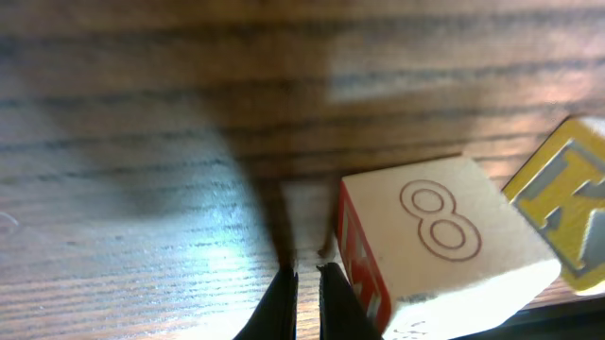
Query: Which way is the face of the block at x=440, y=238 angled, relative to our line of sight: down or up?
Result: up
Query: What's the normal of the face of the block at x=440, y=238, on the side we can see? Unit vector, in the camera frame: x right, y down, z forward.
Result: x=-0.08, y=-0.67, z=-0.74
